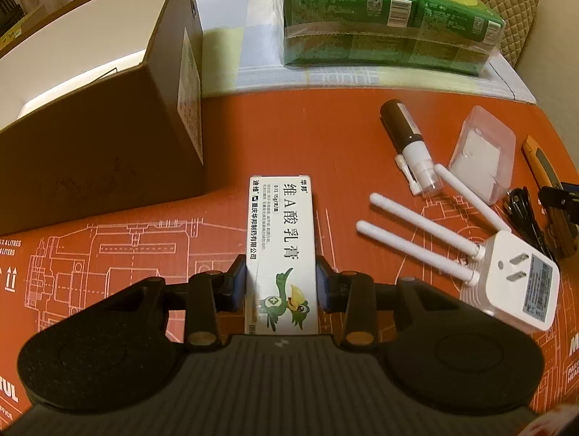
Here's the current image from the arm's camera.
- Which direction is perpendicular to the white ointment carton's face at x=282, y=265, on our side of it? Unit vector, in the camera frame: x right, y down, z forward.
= [0.03, -0.41, -0.91]
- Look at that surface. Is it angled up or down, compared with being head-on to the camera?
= Up.
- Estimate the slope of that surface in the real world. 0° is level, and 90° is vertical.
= 3 degrees.
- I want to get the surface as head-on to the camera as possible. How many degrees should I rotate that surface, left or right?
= 0 degrees.
